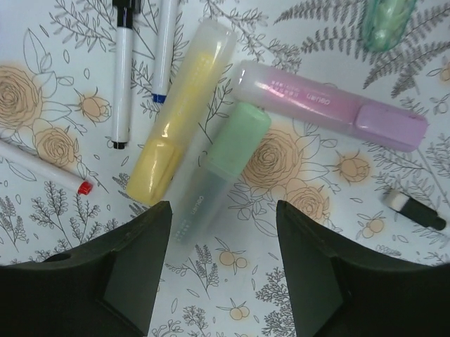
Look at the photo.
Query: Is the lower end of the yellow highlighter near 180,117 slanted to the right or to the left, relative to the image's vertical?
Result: To the left.
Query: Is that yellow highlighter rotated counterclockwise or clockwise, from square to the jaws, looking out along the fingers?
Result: Clockwise.
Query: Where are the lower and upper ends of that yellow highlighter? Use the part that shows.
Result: 142,203 and 221,24
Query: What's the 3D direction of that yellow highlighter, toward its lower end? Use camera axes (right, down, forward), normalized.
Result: [-0.43, 0.89, 0.13]
